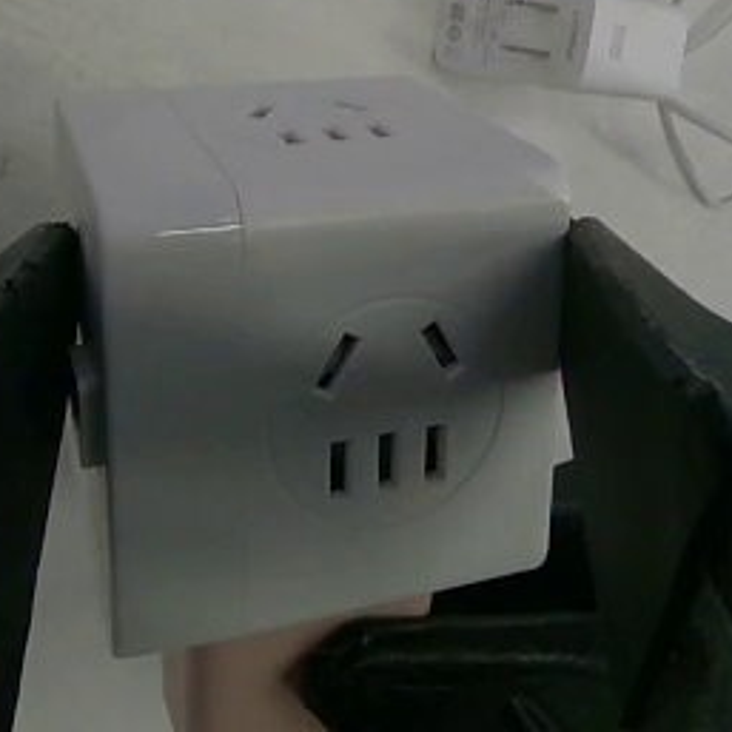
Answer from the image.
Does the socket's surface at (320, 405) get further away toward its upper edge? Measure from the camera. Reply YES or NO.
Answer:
NO
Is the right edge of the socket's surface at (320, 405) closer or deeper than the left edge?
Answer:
deeper
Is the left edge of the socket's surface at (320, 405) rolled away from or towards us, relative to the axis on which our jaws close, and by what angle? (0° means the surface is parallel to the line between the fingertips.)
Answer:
18° towards us
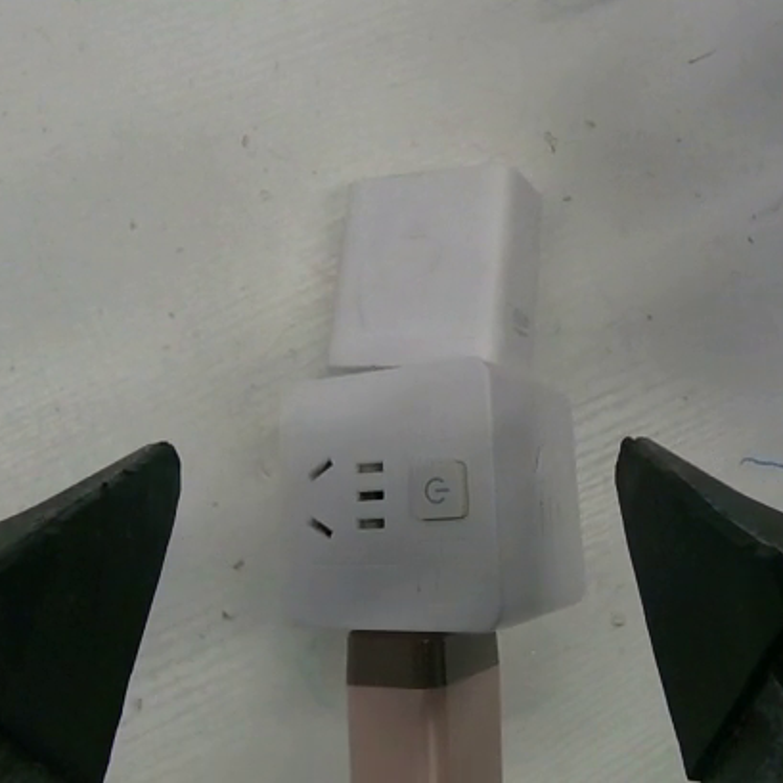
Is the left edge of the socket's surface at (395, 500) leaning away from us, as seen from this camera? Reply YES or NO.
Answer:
YES
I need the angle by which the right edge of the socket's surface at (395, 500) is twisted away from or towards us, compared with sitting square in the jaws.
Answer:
23° towards us
